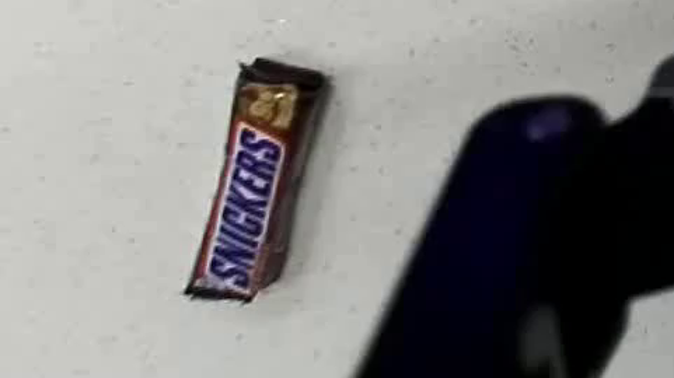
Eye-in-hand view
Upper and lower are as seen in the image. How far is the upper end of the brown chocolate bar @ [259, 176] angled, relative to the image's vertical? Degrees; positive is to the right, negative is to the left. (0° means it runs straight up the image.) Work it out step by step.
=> Ends: upper [289, 62]; lower [228, 299]
Result: 14
